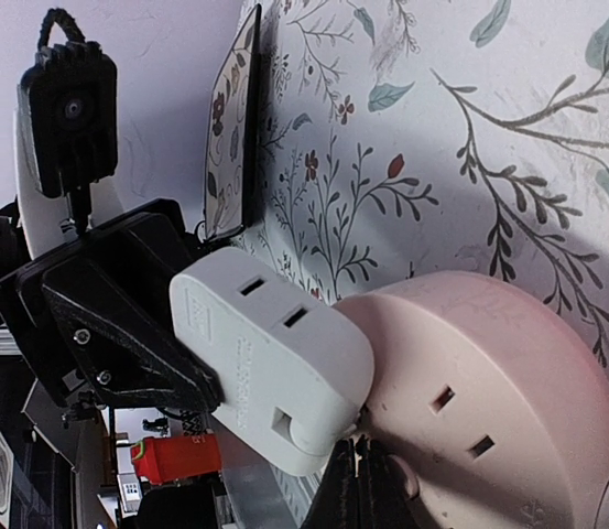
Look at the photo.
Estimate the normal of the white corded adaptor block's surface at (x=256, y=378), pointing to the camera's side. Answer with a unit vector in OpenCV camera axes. [-0.57, 0.40, -0.72]
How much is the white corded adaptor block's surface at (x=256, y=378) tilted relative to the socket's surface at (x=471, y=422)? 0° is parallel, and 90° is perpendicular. 26 deg.
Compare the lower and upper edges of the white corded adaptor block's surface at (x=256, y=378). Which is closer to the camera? The upper edge.
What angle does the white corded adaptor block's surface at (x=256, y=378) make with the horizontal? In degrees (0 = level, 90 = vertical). 36 deg.
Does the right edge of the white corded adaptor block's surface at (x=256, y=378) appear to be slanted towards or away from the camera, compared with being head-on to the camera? Towards the camera.
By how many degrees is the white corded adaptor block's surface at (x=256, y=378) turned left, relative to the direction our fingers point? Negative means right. 28
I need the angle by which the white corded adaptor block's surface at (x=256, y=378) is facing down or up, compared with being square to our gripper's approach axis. 1 deg down.
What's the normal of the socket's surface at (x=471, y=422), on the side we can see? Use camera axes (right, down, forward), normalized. [-0.86, 0.14, -0.50]
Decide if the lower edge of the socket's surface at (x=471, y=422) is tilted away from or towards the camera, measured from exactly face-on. Away from the camera.
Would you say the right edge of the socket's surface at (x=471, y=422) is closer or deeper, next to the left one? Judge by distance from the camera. Closer.
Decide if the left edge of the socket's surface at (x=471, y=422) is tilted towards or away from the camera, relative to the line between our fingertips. Away from the camera.
